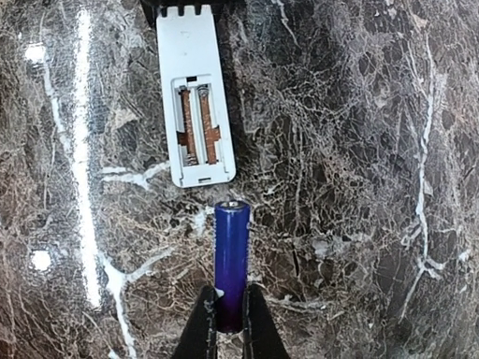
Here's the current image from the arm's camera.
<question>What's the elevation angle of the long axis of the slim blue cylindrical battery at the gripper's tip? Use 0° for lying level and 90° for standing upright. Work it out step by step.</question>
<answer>Ends: lower (229, 332); upper (231, 201)
Axis, upper to lower (right, down, forward): [-0.02, 0.99, 0.17]
Up: [0.12, 0.00, -0.99]
Result: 10°</answer>
